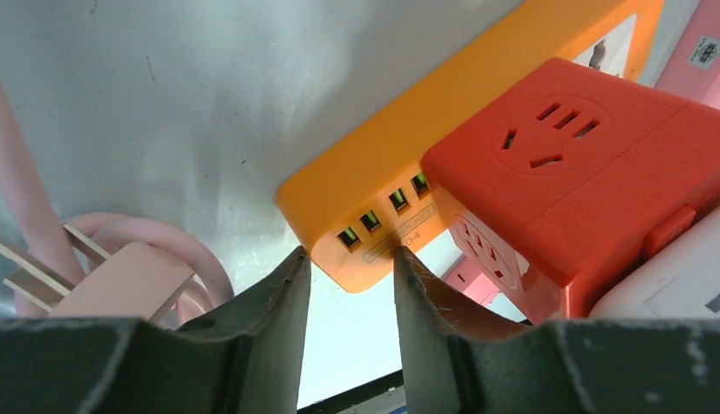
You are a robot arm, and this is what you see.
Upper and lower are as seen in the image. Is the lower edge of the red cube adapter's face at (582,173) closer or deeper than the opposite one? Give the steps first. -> Normal (right, down, forward): (-0.42, -0.57, -0.71)
Result: closer
